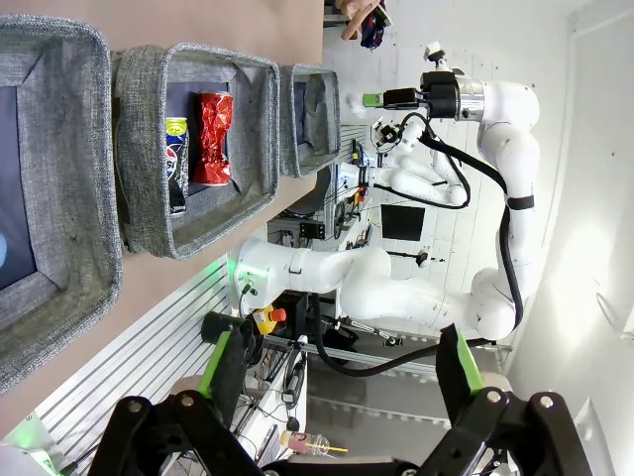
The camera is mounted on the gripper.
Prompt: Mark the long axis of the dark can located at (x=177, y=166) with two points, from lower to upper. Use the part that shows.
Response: (x=178, y=215) and (x=177, y=118)

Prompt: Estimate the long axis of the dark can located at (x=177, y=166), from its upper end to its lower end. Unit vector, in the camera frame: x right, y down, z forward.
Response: x=-0.10, y=0.90, z=0.41

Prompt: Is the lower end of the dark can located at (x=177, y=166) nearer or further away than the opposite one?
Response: further away

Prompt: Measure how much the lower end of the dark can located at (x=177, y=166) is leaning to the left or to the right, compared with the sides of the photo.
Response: 1° right

